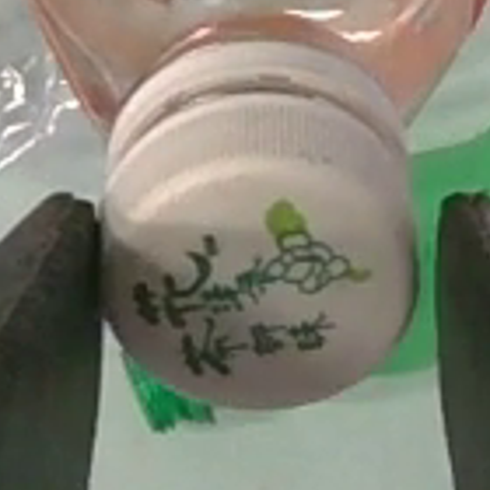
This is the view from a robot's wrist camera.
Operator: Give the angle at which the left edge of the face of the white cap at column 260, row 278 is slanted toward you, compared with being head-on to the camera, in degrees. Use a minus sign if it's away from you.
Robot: 1
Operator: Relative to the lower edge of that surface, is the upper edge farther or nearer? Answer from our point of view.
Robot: nearer
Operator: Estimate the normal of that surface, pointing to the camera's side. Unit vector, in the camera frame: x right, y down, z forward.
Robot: (0.01, 0.41, -0.91)
